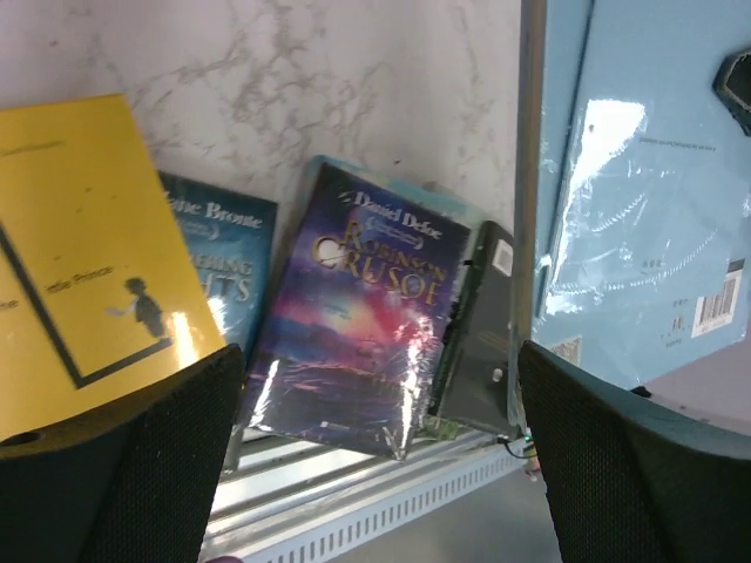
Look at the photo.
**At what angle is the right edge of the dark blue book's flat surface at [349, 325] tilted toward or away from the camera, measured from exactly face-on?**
20° away

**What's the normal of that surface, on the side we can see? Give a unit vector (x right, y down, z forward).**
(0.39, -0.01, -0.92)

